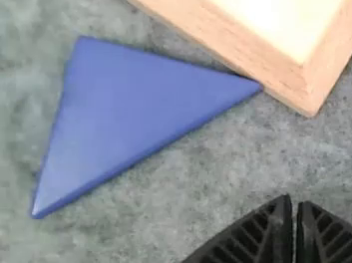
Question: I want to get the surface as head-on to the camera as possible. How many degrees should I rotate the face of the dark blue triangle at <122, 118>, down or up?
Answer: turn it down by 1°

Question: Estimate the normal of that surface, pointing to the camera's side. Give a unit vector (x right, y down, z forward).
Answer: (-0.05, 0.00, -1.00)

